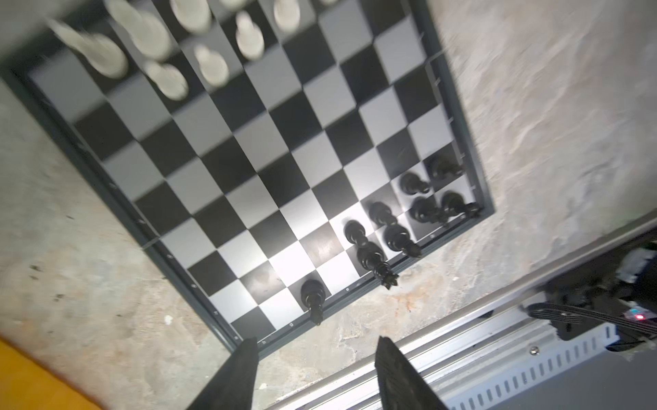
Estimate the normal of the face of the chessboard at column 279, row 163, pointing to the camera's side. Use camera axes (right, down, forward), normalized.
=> x=0.16, y=0.19, z=-0.97
